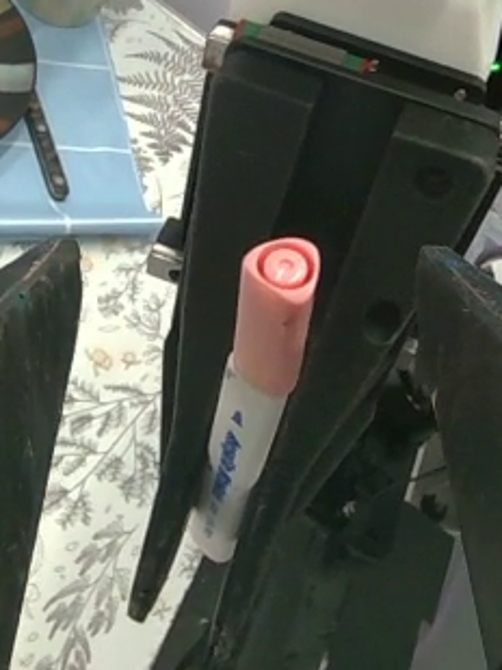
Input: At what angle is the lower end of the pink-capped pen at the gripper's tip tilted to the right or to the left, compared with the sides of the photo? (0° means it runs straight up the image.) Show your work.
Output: Ends: lower [210, 559]; upper [295, 238]
Result: To the left by 15 degrees
